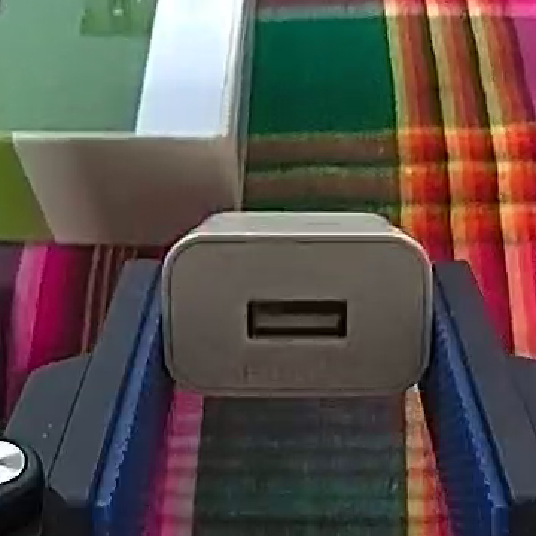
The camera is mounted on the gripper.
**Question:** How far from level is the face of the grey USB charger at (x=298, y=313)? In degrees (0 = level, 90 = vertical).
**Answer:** 41 degrees

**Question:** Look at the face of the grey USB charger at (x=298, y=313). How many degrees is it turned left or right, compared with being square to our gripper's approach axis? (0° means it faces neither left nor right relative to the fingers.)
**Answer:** 1 degree left

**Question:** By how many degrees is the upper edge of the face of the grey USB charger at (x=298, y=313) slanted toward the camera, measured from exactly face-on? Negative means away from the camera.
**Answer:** 13

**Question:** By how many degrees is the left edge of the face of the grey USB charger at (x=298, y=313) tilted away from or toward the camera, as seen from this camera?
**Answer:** 0 degrees

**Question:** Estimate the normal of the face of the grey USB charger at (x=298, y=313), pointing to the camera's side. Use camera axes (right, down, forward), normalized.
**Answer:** [-0.03, 0.18, -0.98]

